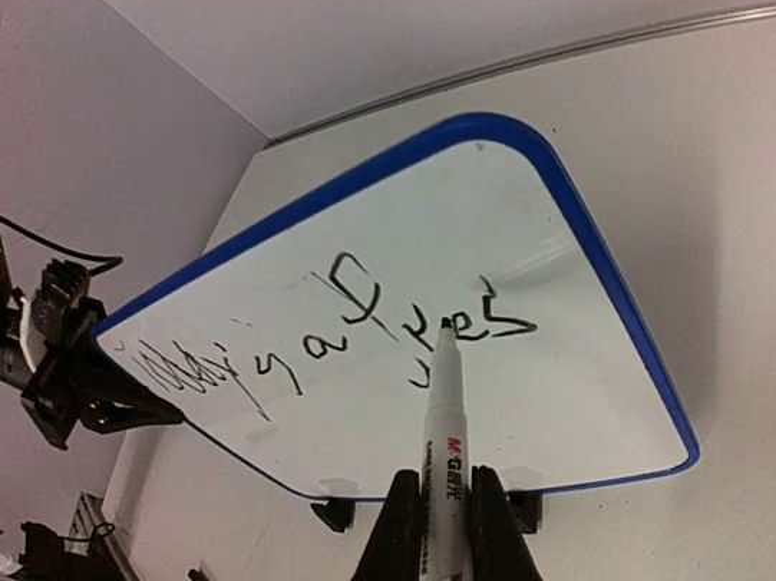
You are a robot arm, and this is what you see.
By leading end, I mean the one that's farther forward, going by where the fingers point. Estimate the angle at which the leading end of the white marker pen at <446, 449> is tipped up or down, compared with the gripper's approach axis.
5 degrees down
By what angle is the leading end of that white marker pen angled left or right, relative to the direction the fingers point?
1 degree right
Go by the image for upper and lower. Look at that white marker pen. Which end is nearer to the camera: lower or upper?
the lower end
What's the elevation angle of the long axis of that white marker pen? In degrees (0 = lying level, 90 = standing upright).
26 degrees
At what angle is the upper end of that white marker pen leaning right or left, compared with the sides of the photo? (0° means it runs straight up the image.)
2 degrees right
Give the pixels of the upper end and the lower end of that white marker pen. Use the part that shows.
<449, 319> and <442, 580>
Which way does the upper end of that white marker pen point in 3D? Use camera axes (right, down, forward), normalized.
x=0.13, y=-0.45, z=0.88
